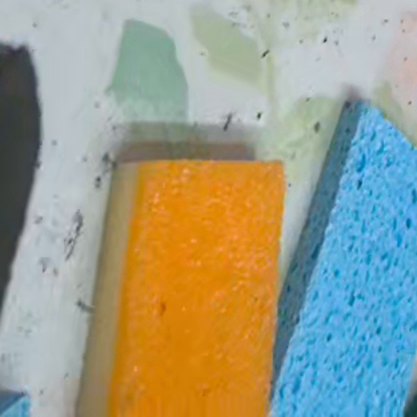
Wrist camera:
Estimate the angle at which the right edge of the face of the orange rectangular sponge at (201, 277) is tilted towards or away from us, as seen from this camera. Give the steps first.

Normal (right, down, forward): x=0.65, y=0.06, z=-0.76
Result: 40° away.

